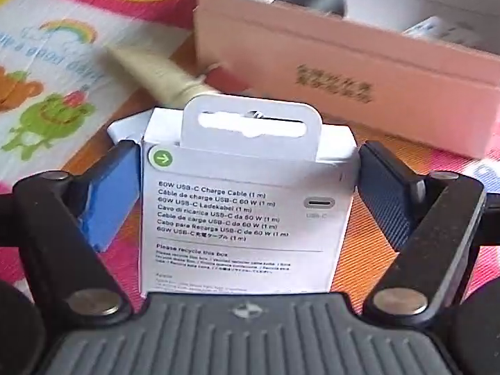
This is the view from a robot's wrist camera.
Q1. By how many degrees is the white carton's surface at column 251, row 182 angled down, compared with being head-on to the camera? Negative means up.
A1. 21

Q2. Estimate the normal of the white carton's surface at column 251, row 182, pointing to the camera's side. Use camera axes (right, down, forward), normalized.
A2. (-0.02, 0.36, -0.93)

